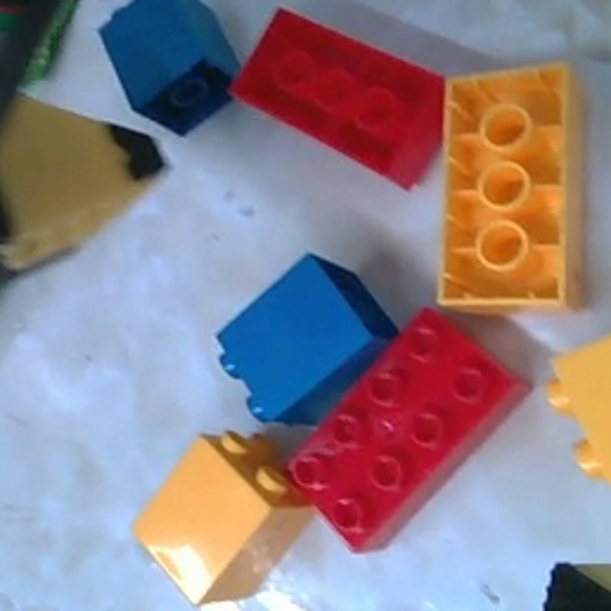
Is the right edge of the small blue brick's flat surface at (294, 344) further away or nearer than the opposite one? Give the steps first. Normal (right, down, forward): [-0.43, -0.15, -0.89]
Result: nearer
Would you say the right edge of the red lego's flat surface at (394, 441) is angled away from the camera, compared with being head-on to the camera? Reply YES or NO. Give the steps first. Normal (right, down, forward): [-0.39, -0.13, -0.91]
Result: NO
